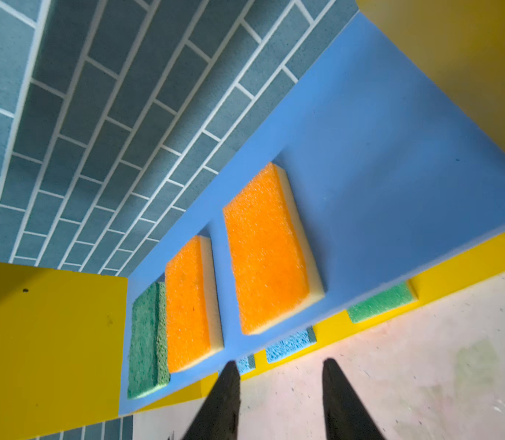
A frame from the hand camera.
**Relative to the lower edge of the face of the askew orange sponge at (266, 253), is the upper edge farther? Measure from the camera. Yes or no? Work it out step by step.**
Normal (right, down, forward): x=-0.73, y=-0.26, z=-0.63
Result: Yes

